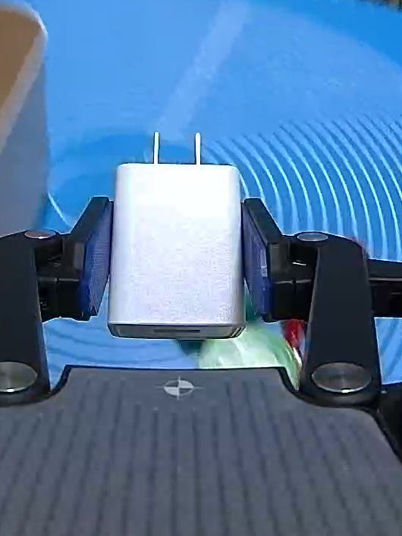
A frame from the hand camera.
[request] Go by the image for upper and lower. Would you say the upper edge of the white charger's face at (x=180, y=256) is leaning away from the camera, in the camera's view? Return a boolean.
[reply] true
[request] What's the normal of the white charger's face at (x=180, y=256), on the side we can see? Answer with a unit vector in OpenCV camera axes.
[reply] (0.01, -0.18, -0.98)
